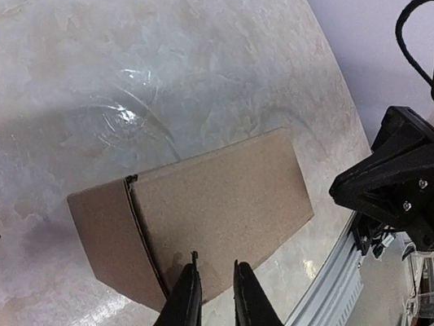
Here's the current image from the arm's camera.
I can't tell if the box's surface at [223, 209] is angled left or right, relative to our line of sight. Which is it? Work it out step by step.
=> Normal (right, down, forward): [0.64, -0.18, -0.75]
Result: right
